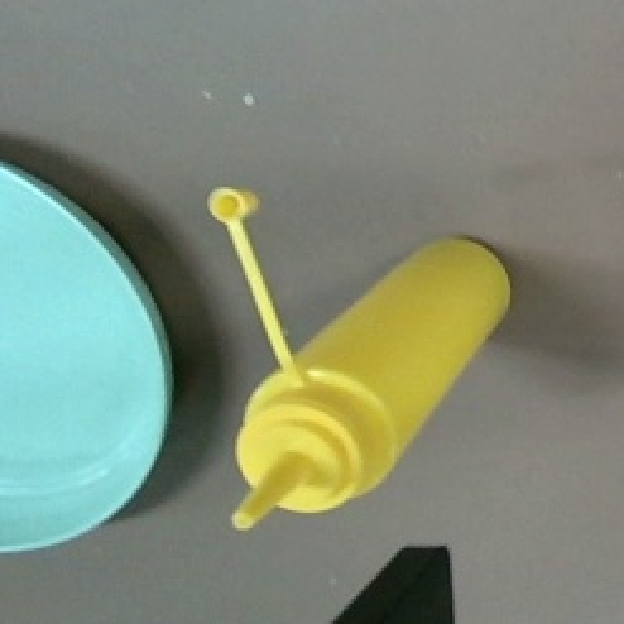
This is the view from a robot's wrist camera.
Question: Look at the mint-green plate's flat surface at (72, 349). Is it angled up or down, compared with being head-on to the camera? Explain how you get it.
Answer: Normal (right, down, forward): [-0.47, 0.36, -0.81]
Result: down

